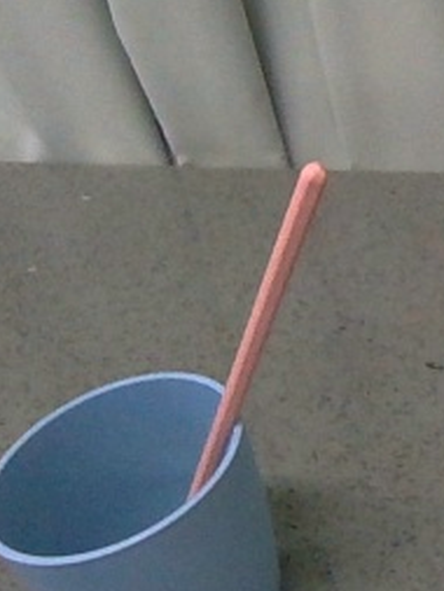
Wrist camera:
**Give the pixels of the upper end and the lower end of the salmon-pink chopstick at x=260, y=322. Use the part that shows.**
x=318, y=163 and x=197, y=497

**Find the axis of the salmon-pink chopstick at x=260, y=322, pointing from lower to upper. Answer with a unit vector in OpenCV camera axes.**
[0.22, -0.78, -0.59]

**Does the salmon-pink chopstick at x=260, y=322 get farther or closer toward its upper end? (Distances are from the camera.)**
Closer.

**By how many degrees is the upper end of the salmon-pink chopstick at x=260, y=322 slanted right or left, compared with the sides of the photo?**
20 deg right.

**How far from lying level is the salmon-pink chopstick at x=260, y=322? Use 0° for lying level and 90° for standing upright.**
62 deg.

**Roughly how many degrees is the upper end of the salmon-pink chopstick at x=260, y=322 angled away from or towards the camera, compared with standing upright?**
6 deg towards the camera.

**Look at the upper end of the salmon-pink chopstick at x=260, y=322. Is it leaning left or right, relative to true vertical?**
Right.

